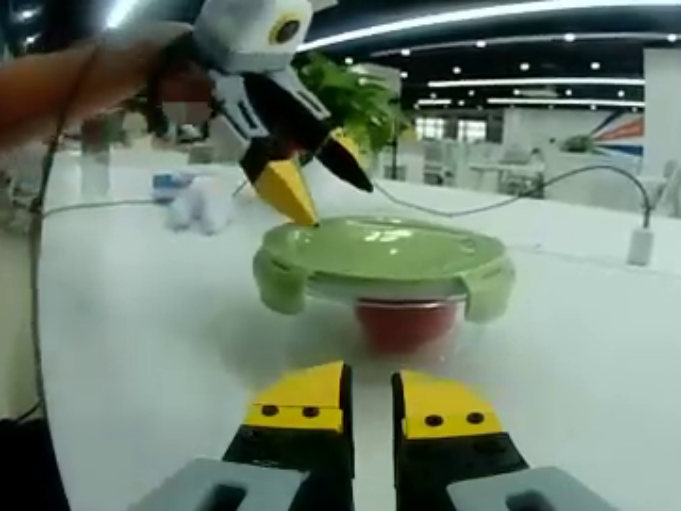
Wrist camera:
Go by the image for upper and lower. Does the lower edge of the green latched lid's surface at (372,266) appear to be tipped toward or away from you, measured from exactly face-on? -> Toward.
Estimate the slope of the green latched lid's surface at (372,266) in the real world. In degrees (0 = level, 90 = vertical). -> 2°.
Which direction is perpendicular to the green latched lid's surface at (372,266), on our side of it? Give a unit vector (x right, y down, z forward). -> x=0.02, y=-0.95, z=-0.31
